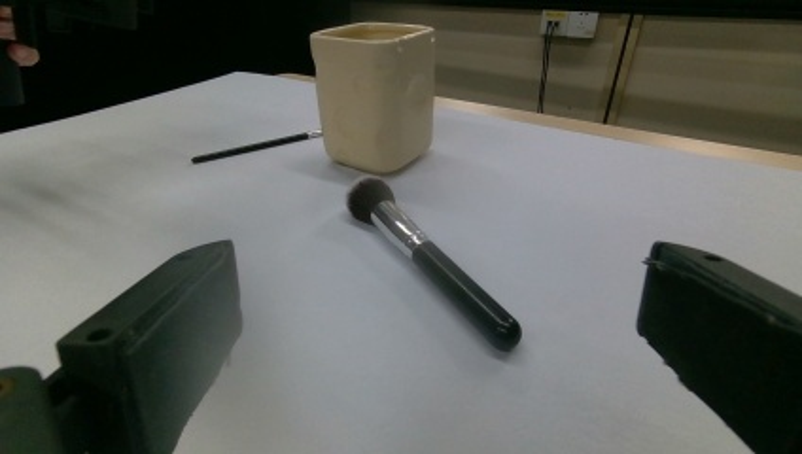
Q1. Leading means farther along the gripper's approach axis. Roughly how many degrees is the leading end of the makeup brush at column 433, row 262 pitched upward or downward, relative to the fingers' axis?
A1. 15 deg upward

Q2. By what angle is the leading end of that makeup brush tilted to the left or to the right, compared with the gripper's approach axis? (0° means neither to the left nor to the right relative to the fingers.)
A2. 31 deg to the left

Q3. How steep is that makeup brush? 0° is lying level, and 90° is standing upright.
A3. 0 deg

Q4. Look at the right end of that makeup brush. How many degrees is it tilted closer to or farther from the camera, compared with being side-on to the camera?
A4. 43 deg closer to the camera

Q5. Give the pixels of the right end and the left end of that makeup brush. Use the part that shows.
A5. column 517, row 343 and column 353, row 185

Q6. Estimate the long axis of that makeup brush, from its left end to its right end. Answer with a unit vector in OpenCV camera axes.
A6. (0.51, 0.48, -0.72)

